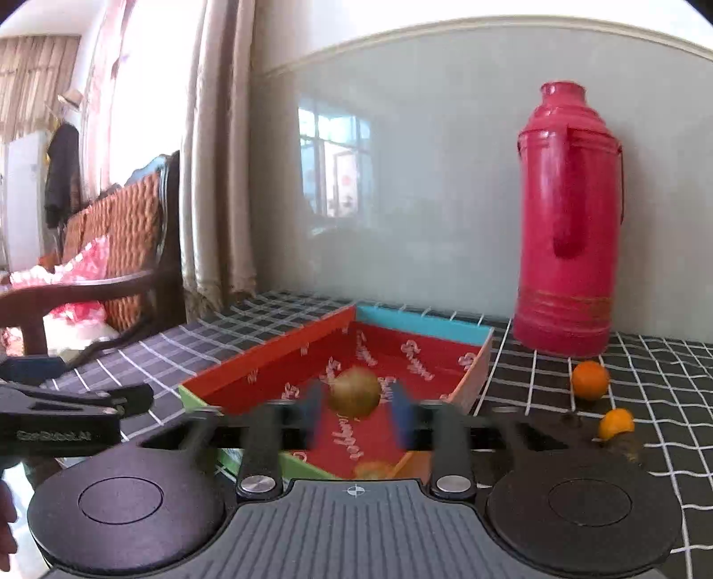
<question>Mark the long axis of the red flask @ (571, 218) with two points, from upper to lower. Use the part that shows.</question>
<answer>(552, 81) and (564, 357)</answer>
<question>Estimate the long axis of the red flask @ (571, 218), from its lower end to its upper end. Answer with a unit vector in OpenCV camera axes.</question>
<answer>x=-0.11, y=-0.97, z=-0.22</answer>
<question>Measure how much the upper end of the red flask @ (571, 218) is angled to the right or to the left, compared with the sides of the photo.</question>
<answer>2 degrees left</answer>
